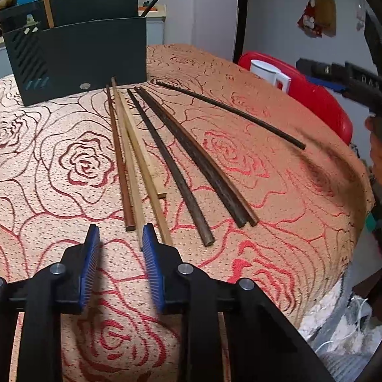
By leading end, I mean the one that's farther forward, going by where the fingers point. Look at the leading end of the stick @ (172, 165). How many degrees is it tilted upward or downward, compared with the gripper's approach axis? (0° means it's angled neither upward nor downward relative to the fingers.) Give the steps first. Ends: upper (127, 89); lower (210, 244)
Axis, lower to upper (right, down, forward): [-0.40, -0.75, 0.52]
Fingers: [-0.34, -0.31, 0.89]
Result: up by 32°
